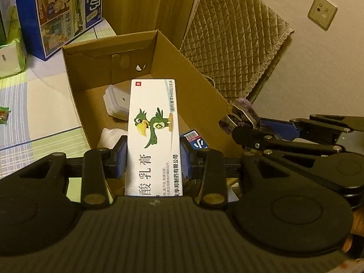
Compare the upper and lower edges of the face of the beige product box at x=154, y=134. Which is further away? the upper edge
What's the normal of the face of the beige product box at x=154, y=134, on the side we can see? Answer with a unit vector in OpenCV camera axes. x=0.12, y=-0.41, z=-0.91
